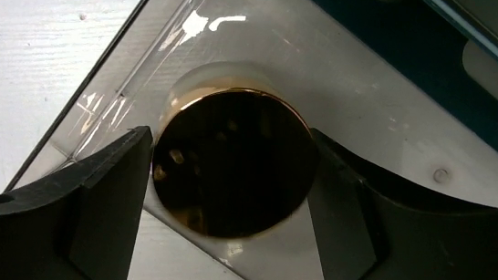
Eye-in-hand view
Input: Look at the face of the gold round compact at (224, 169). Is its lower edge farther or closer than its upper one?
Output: Farther
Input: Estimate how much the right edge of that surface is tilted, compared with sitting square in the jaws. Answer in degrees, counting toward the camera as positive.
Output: 1
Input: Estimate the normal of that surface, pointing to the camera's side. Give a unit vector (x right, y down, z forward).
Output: [0.04, 0.21, -0.98]
